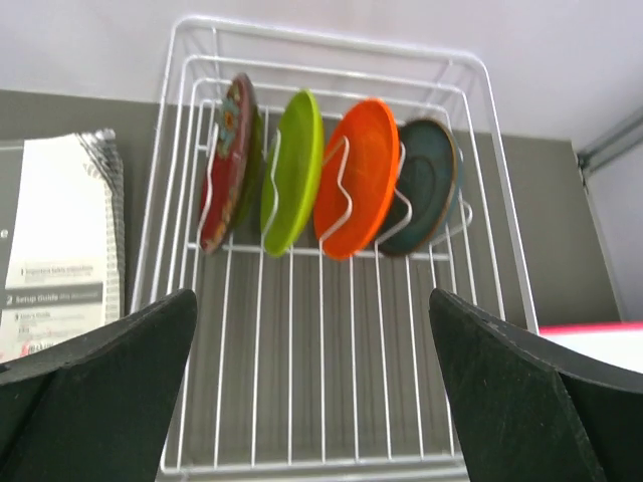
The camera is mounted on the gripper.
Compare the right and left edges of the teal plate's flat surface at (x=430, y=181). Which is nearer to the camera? Right.
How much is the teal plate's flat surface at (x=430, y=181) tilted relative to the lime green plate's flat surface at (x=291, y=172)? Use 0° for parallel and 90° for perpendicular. 16 degrees.
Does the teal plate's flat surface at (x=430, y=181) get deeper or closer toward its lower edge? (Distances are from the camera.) Closer.
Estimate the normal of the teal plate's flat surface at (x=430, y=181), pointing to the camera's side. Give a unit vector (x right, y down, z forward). x=-0.76, y=-0.25, z=-0.60
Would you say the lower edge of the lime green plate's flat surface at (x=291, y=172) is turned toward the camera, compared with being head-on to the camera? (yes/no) Yes.
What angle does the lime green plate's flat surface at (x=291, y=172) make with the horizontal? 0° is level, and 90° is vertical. 76 degrees.
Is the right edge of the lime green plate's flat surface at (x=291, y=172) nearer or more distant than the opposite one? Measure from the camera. Nearer.
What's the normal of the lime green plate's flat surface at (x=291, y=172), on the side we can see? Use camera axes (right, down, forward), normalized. x=-0.90, y=-0.12, z=-0.41
